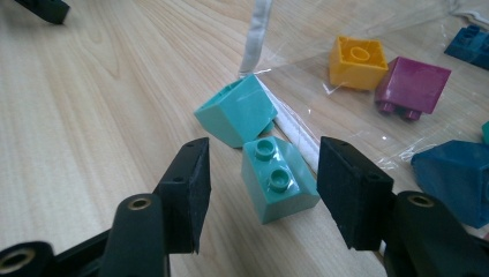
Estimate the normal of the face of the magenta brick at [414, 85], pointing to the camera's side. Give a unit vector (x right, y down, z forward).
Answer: x=-0.24, y=0.13, z=-0.96
